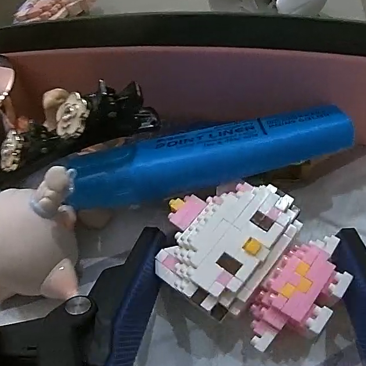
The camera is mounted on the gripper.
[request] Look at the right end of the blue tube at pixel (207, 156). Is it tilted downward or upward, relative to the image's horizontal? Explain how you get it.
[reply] Ends: right (352, 123); left (64, 190)
Result: upward
